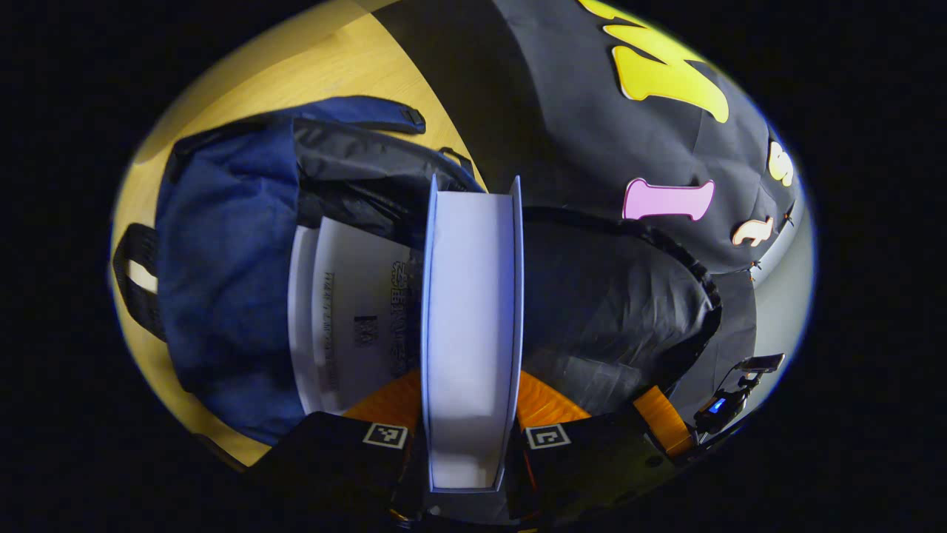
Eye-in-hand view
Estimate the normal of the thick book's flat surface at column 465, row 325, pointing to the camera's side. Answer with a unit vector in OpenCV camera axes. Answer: (0.02, -0.14, -0.99)
